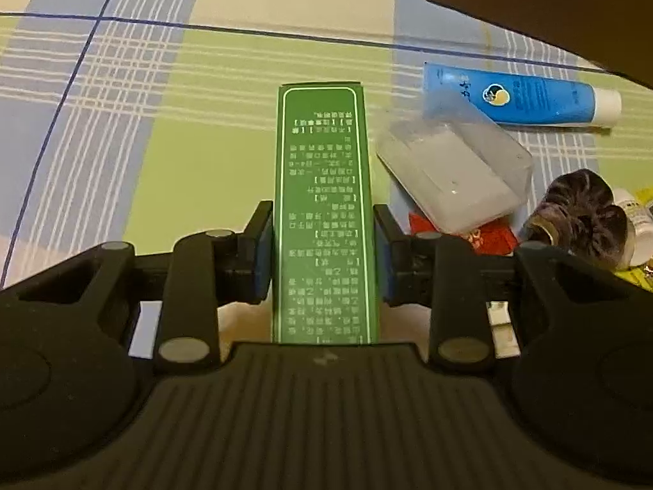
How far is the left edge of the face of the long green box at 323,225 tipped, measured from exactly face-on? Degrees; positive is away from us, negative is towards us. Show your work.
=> Normal (right, down, forward): [-0.04, -0.30, -0.95]
Result: 3
